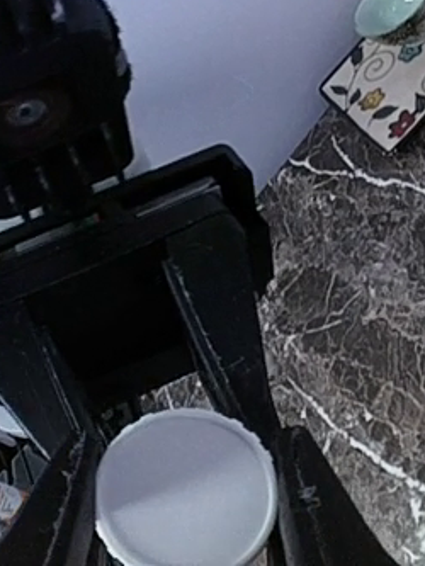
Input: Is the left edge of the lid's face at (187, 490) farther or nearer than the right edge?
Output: farther
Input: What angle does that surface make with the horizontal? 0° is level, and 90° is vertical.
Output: 40 degrees
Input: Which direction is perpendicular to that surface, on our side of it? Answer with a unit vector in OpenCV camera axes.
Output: (-0.12, -0.43, -0.89)
